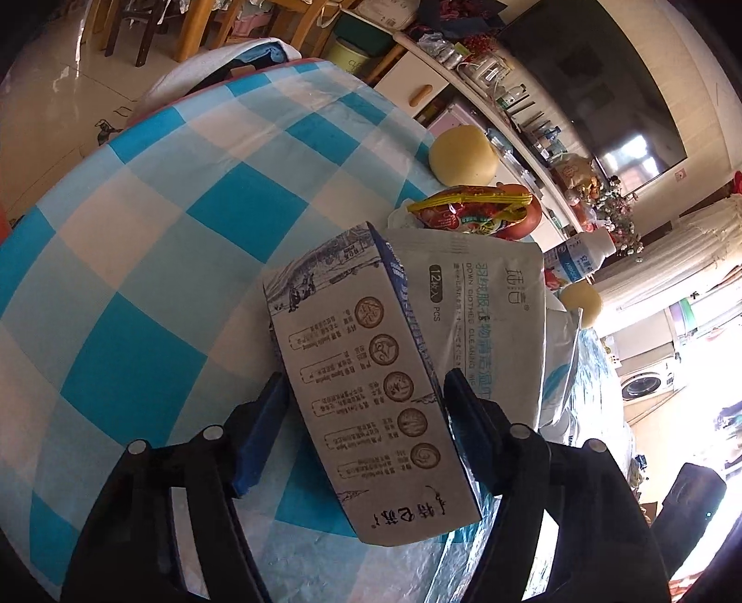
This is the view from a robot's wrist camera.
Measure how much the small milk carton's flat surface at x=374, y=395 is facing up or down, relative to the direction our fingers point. 21 degrees up
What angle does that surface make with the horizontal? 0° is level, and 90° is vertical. 52 degrees
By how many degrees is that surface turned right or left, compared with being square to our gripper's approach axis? 18 degrees left
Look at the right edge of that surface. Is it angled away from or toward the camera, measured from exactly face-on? toward the camera
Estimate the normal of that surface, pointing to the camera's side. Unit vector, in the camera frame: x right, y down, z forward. x=-0.26, y=-0.10, z=-0.96
